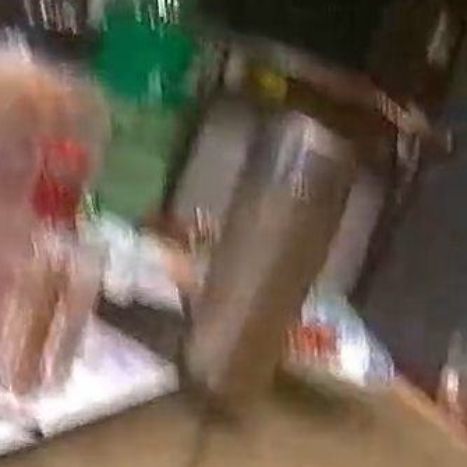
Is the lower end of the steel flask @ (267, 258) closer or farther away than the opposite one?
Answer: Farther away.
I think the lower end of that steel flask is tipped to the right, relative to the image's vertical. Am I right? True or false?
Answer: False.
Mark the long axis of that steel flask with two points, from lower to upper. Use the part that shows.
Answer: (212, 397) and (315, 120)
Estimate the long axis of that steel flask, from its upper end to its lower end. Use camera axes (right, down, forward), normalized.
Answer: [-0.37, 0.91, 0.21]
